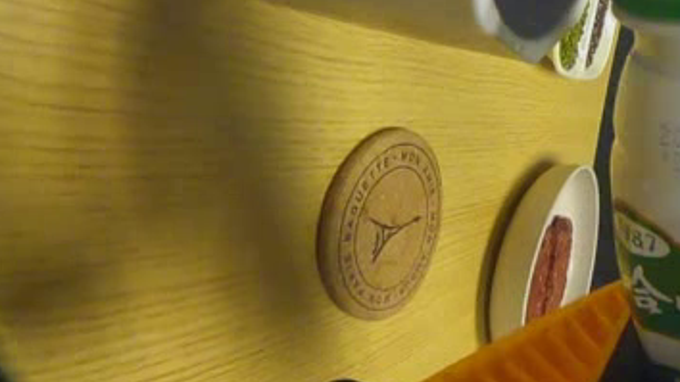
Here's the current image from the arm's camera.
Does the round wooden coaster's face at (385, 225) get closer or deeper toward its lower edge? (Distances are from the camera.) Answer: Deeper
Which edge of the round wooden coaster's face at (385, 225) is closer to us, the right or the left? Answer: Left
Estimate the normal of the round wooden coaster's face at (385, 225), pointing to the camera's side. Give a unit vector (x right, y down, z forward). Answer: (0.80, 0.19, -0.58)
